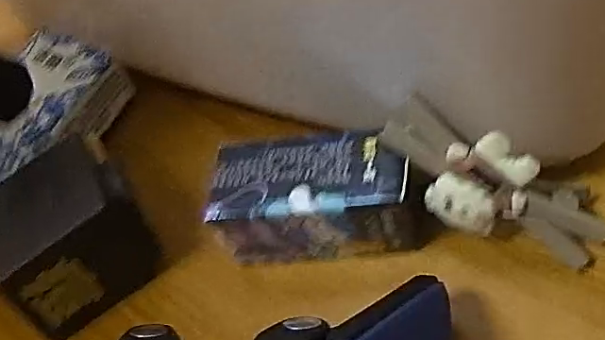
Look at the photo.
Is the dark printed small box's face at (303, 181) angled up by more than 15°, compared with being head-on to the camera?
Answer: yes
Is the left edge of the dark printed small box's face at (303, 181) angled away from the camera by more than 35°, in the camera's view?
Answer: no
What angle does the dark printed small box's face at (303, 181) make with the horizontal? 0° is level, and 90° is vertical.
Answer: 3°
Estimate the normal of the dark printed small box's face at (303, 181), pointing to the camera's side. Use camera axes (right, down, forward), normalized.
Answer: [-0.29, -0.58, -0.76]
